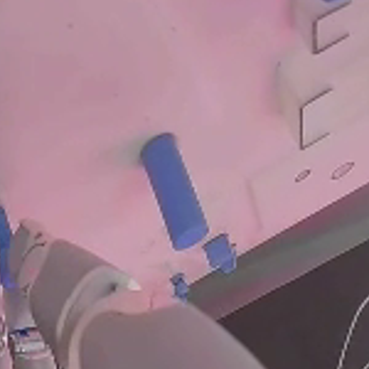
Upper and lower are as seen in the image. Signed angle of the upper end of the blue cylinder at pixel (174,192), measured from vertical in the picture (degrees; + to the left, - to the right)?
21
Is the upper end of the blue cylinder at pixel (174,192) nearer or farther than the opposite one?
Farther
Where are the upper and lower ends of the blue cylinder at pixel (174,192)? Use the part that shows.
(152,138) and (194,245)
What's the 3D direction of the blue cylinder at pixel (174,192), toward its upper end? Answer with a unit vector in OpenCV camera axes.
x=-0.37, y=-0.75, z=0.54
